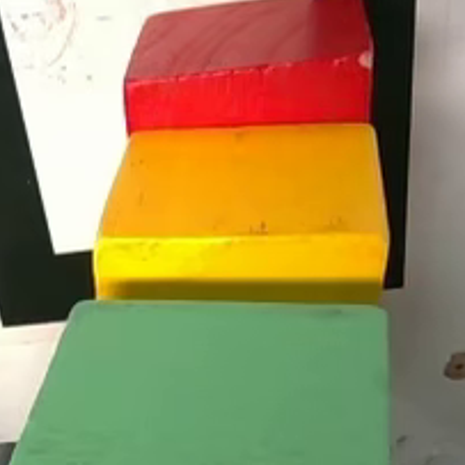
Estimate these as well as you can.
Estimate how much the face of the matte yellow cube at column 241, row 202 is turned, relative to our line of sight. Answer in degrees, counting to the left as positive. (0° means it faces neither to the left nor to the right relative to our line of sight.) 4
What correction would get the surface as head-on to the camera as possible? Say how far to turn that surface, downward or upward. turn it down by 62 deg
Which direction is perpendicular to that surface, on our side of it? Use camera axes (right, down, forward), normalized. [-0.03, -0.87, -0.49]
